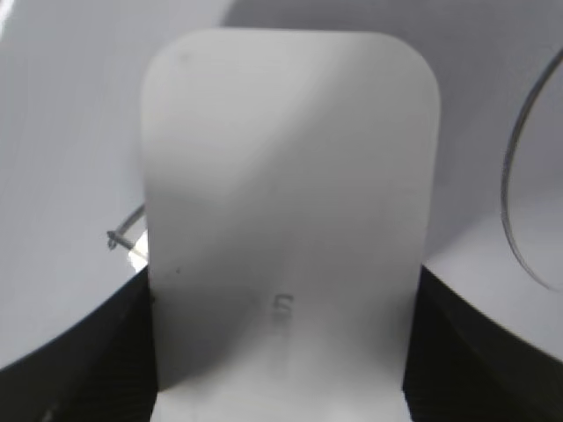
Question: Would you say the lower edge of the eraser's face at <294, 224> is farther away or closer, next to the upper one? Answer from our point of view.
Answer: farther away

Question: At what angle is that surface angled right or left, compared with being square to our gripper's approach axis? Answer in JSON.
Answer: {"direction": "left", "degrees": 3}

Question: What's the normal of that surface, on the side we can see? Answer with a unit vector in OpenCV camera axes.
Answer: (-0.02, 0.25, -0.97)

